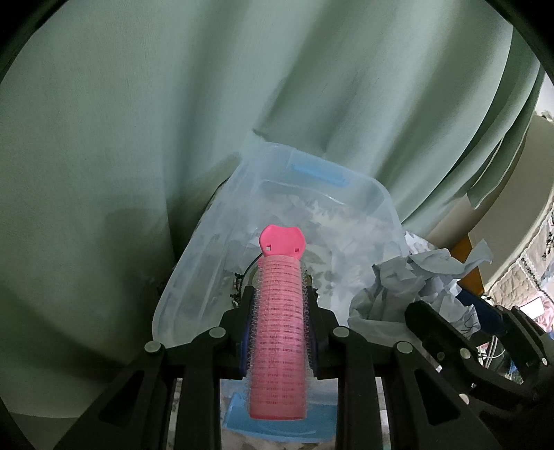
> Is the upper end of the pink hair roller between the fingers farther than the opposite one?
Yes
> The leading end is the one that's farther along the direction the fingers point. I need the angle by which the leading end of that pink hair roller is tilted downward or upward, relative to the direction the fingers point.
Up by 27 deg
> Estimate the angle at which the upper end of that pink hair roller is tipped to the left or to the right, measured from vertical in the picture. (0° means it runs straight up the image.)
Right by 2 deg
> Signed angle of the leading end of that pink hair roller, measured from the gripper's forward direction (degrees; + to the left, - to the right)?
-3
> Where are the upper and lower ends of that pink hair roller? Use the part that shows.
column 282, row 224 and column 276, row 420
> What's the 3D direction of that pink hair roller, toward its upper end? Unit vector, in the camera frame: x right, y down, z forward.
[0.03, -0.63, 0.77]
